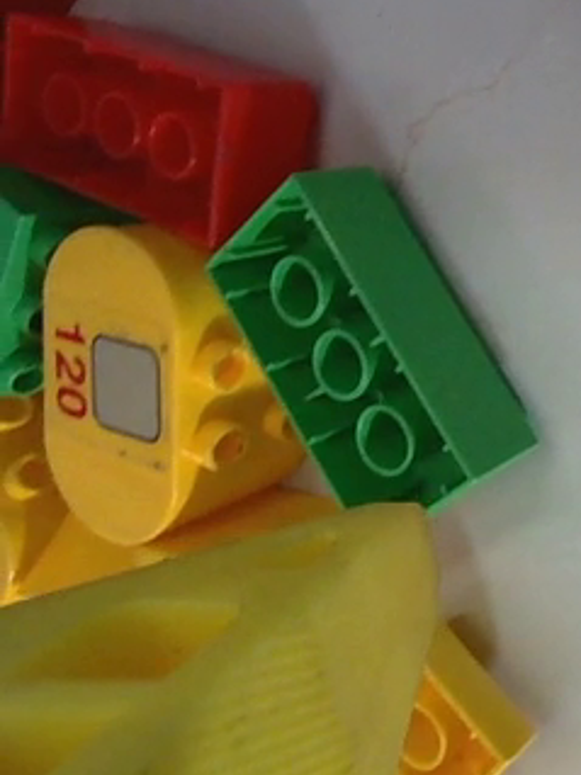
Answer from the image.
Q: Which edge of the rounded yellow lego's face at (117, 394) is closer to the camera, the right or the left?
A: the right edge
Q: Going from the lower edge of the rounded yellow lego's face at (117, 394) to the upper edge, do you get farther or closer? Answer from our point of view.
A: closer
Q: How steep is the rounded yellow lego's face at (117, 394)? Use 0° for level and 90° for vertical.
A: 1°
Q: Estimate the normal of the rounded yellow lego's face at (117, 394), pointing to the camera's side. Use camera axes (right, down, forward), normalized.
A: (-0.74, 0.25, -0.63)
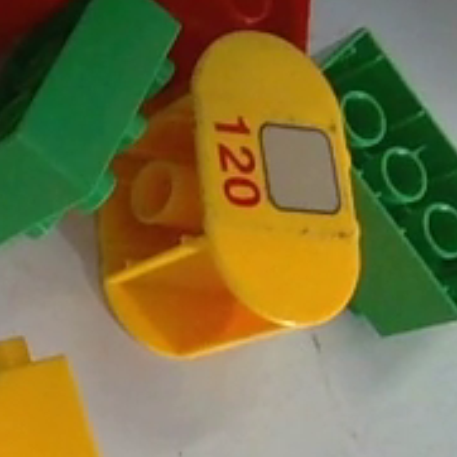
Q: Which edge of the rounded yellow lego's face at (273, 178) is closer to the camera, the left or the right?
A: the left edge
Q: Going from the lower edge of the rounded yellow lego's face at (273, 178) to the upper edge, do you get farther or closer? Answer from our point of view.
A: farther
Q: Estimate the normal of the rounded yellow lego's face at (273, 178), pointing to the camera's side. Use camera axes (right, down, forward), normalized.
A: (0.69, -0.30, -0.66)
